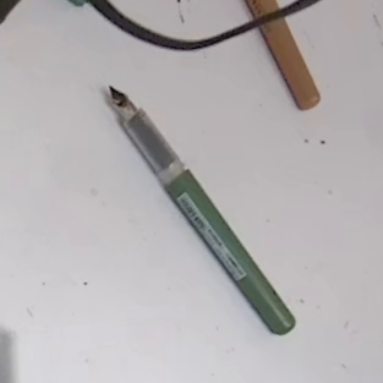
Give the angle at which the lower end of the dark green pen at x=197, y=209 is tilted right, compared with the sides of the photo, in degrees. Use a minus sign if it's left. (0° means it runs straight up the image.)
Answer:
36
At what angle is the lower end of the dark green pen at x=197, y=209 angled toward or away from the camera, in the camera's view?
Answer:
1 degree away
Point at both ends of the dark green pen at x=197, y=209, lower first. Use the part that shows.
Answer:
x=287, y=332 and x=109, y=87
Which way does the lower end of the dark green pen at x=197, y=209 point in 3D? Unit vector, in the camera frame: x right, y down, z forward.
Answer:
[0.61, 0.79, -0.01]
